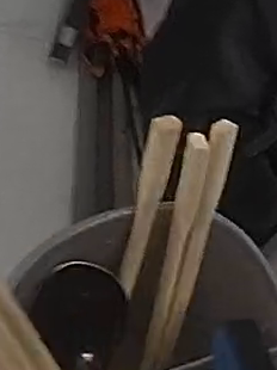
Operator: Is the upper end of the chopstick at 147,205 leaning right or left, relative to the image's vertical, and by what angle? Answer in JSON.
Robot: {"direction": "right", "degrees": 15}
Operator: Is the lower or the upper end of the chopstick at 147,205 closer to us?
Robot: upper
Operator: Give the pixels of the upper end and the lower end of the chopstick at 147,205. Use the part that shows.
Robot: 170,115 and 123,294
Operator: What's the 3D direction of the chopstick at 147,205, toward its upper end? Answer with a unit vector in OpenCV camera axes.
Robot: (0.19, -0.78, -0.60)
